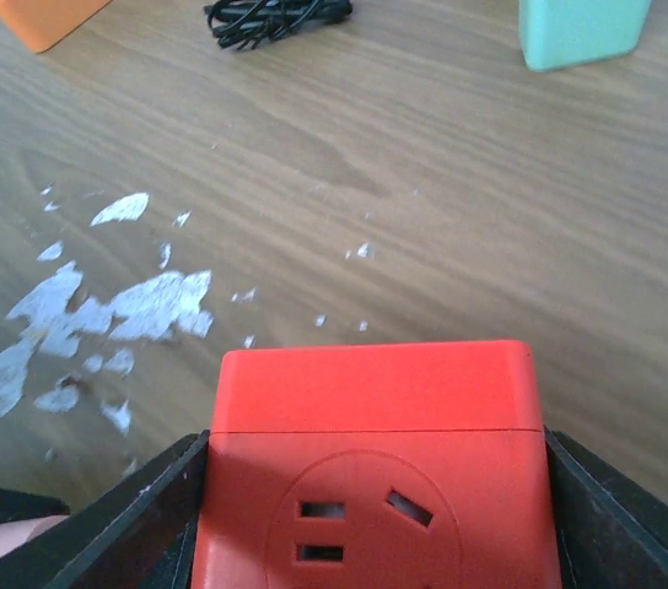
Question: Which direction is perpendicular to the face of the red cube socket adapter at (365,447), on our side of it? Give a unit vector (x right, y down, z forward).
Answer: (-0.21, -0.41, -0.89)

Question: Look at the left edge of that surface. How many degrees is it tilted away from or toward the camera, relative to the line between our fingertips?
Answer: 8 degrees away from the camera

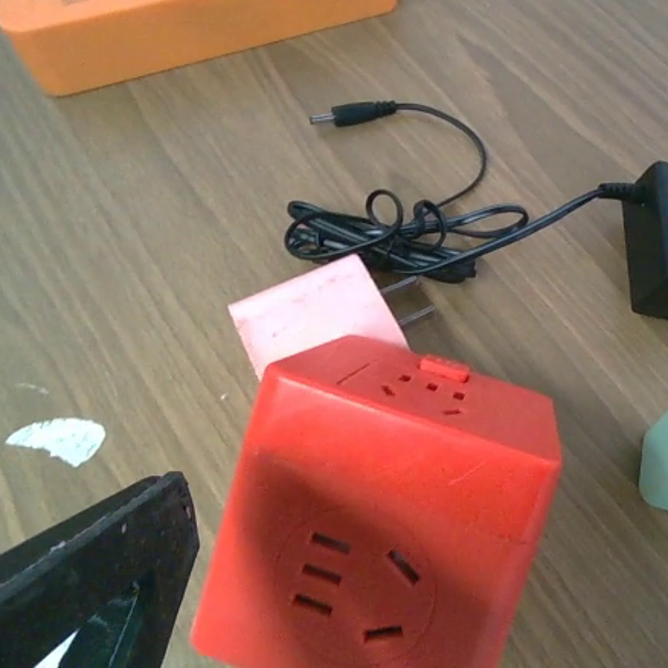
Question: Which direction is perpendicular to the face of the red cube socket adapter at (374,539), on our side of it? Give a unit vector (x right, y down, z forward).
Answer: (-0.26, 0.11, -0.96)

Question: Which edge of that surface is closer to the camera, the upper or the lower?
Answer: the upper edge

